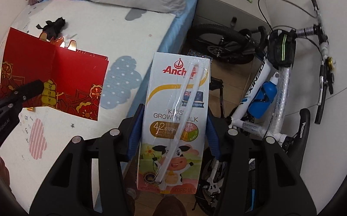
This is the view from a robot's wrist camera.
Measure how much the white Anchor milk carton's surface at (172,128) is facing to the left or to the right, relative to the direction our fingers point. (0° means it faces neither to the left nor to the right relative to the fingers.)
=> 5 deg to the right
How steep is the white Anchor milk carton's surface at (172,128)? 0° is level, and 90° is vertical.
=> 8 deg
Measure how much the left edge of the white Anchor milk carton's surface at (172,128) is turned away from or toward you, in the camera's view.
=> 4 deg toward me
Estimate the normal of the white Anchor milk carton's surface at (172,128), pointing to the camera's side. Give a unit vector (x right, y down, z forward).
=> (0.07, -0.07, -1.00)
